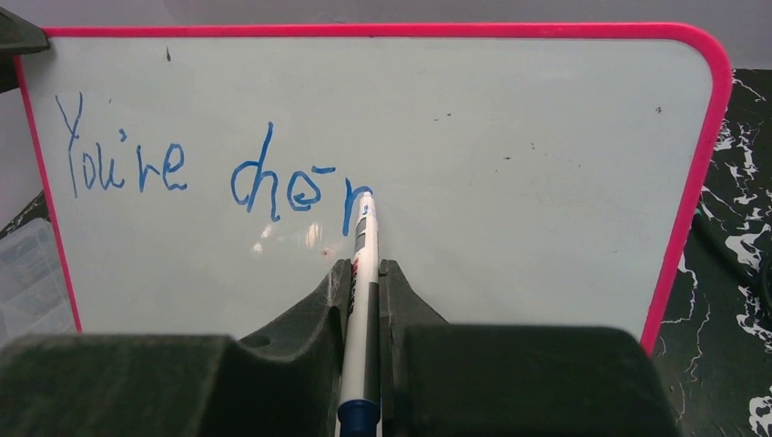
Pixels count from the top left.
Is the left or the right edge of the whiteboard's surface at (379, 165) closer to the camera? The right edge
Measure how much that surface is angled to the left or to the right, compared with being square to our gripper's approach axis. To the left by 25 degrees
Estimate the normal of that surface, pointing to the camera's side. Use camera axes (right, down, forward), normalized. [-0.35, 0.24, -0.91]
